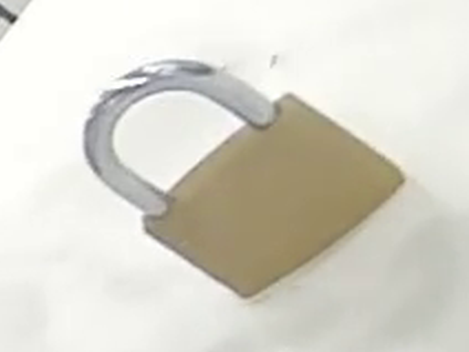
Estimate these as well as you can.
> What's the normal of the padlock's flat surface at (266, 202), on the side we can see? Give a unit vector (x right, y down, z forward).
x=0.07, y=0.44, z=-0.90
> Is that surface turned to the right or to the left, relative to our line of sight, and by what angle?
6 deg right.
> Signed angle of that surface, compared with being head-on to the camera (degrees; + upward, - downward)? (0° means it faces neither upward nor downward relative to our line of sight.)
-27
